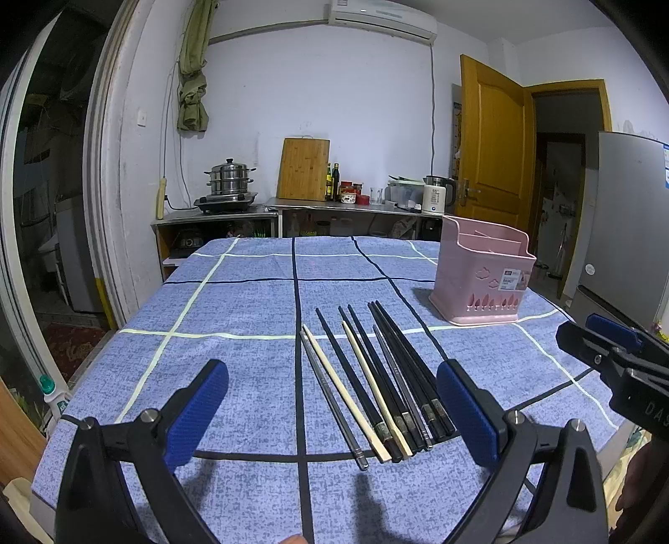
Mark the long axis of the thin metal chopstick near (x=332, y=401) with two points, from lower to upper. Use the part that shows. (x=365, y=470) and (x=300, y=331)
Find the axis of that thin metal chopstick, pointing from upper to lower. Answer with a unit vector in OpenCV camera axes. x=0.34, y=0.36, z=-0.87
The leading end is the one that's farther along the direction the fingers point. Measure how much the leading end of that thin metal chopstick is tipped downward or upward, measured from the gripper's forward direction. 11 degrees up.
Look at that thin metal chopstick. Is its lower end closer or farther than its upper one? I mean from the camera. Closer.
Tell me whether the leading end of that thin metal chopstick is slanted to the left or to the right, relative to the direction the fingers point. Left.
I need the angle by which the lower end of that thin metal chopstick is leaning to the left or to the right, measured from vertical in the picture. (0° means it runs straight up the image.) 25 degrees right.
